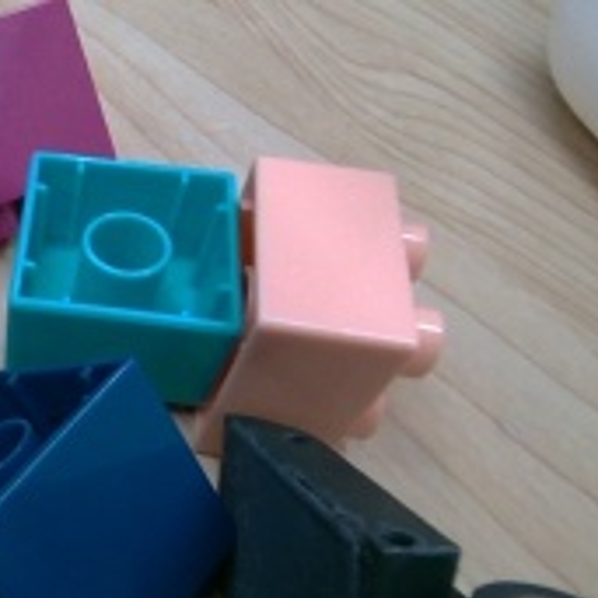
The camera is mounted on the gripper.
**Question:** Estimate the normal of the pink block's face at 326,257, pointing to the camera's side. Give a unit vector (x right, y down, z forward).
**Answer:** [0.31, -0.61, -0.73]

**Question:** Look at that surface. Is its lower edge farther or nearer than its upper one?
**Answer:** nearer

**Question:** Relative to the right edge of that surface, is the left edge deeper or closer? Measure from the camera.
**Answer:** closer

